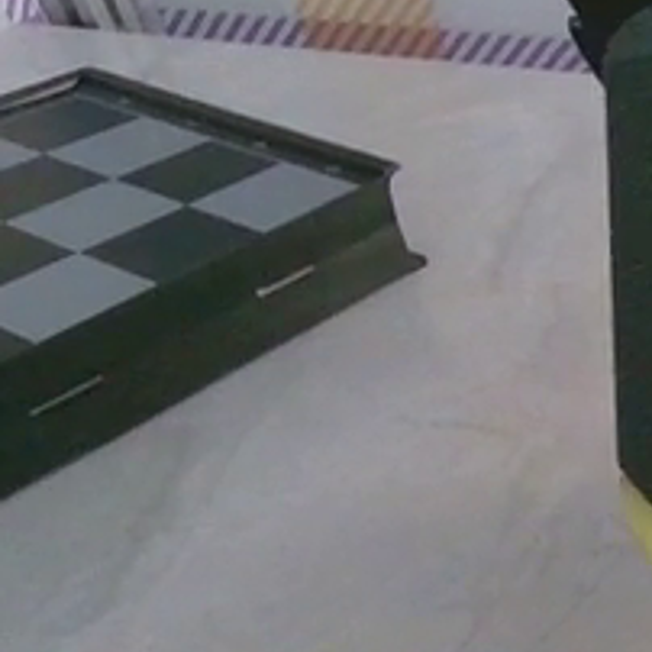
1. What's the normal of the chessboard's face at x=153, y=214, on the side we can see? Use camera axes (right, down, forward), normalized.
(-0.25, -0.84, -0.48)
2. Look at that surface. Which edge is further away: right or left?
left
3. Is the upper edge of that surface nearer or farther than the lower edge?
farther
